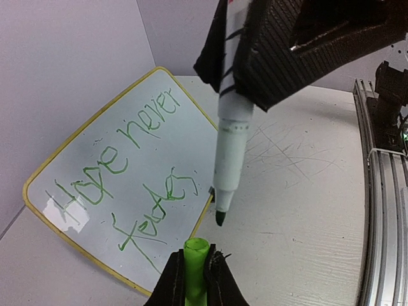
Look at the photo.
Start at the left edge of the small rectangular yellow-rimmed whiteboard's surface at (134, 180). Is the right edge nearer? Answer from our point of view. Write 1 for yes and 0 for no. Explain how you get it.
Normal (right, down, forward): (0.67, -0.28, -0.68)
Result: 0
